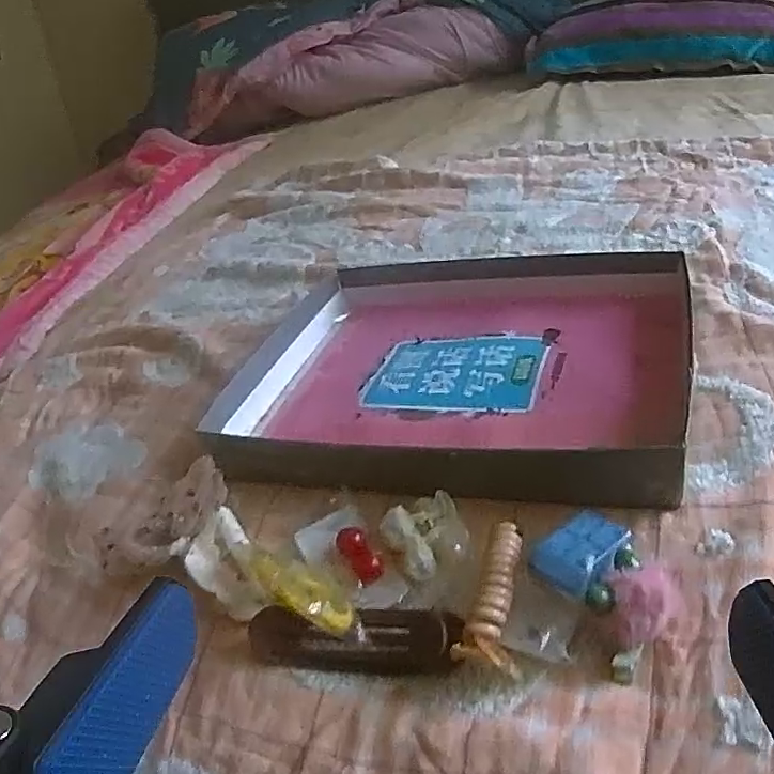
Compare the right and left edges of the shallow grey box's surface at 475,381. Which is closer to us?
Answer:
Right.
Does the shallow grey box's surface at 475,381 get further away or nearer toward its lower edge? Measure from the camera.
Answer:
Nearer.
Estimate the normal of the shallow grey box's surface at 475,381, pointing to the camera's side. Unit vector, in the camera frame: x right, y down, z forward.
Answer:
[-0.27, -0.79, -0.55]
